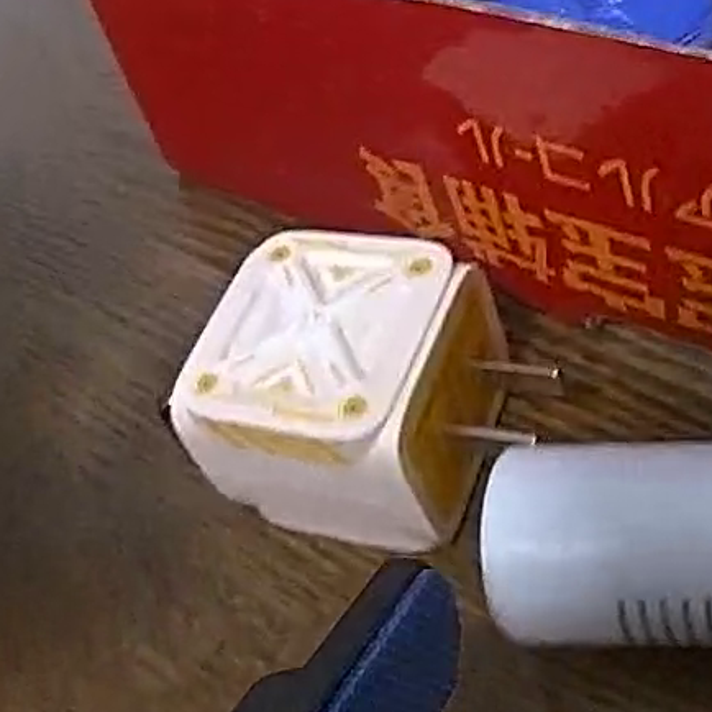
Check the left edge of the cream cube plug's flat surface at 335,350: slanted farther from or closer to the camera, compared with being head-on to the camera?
farther
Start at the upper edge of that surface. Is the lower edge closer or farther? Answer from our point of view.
closer
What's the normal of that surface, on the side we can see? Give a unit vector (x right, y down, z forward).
x=-0.33, y=-0.62, z=-0.71
